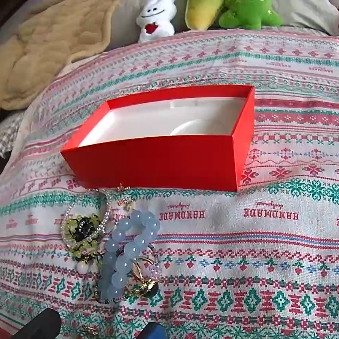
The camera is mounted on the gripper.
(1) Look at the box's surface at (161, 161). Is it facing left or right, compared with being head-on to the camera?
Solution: Left.
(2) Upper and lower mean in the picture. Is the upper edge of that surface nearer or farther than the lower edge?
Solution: Nearer.
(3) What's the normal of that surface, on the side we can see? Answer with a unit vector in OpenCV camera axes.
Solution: [-0.35, 0.68, -0.65]
